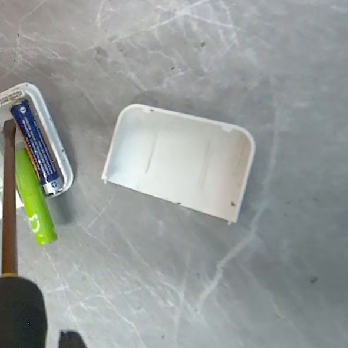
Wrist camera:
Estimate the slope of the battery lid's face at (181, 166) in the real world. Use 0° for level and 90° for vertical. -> 6 deg
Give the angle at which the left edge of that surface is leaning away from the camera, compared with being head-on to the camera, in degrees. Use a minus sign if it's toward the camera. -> 6
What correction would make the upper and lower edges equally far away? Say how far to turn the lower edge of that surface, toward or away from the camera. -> turn it 1 deg toward the camera
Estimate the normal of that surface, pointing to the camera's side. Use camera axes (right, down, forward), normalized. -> (-0.13, 0.03, -0.99)
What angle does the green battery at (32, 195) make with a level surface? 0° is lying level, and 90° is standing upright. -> 16 deg
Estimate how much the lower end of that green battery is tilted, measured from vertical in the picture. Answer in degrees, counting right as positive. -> 16
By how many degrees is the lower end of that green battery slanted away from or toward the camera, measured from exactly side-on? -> 8 deg away
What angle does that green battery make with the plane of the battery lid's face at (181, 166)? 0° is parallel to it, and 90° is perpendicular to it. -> 10 deg
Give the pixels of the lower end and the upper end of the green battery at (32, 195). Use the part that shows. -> (46, 244) and (19, 148)
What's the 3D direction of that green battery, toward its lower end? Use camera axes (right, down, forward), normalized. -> (0.26, 0.95, 0.18)
